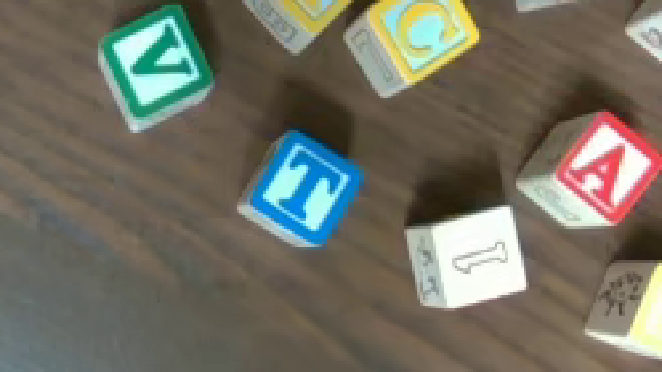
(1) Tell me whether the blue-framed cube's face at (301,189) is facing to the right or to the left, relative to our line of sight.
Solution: right
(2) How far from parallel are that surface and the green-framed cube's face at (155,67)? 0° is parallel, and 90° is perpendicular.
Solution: 2°
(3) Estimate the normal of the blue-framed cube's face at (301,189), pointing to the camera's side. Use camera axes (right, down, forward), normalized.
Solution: (0.25, -0.05, -0.97)
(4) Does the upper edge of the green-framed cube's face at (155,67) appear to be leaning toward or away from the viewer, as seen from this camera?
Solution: away
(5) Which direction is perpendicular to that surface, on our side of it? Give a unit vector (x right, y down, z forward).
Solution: (0.23, -0.09, -0.97)
